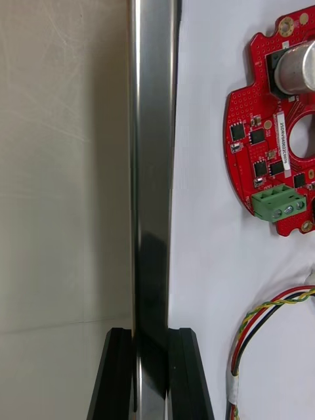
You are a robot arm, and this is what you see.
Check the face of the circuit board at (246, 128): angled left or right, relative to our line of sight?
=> Right
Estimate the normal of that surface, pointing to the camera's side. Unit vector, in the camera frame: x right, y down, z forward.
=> [0.15, 0.27, -0.95]
